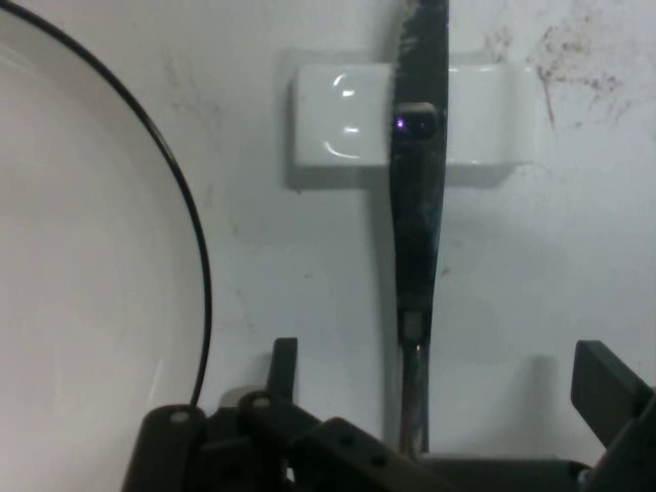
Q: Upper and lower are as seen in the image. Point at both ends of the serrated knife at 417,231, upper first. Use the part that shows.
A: 423,0 and 412,457
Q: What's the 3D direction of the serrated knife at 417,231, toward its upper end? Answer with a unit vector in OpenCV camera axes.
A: x=-0.01, y=-0.97, z=-0.26
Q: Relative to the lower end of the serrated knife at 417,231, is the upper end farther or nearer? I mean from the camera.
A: nearer
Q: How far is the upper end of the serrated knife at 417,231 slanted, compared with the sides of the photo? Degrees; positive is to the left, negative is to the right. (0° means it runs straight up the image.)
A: -1
